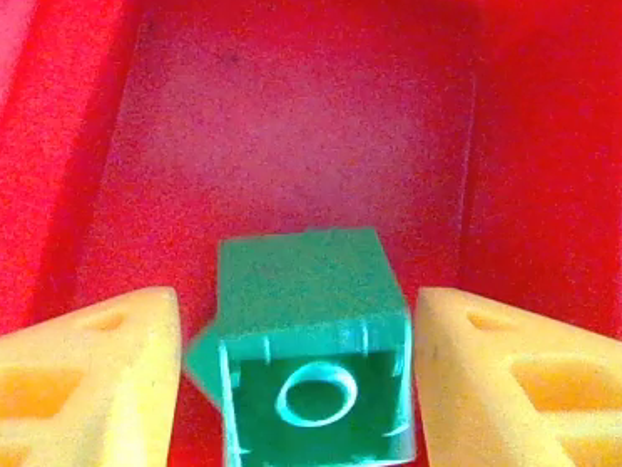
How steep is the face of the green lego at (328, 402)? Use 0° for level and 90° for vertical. 20°
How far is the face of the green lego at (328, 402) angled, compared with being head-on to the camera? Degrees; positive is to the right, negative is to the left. 11
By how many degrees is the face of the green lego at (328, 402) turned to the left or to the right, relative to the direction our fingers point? to the right by 7°
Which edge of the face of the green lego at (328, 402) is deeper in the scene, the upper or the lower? the lower edge
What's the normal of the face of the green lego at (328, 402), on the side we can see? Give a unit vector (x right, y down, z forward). x=0.15, y=0.30, z=-0.94
